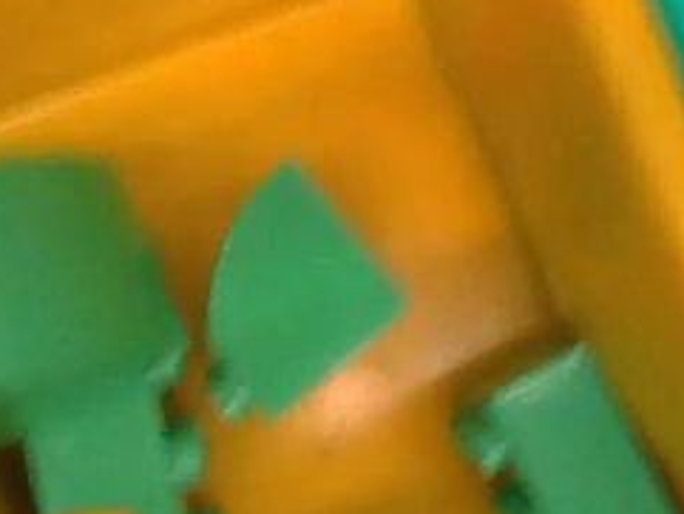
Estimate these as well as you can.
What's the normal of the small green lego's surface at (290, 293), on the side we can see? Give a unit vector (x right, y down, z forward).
[0.04, -0.05, -1.00]

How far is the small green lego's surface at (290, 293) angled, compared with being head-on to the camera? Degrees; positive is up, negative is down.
1

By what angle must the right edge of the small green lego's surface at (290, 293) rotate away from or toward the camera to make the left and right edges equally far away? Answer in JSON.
{"turn": "none", "degrees": 0}

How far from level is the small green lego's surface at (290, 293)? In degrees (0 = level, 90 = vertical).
2°

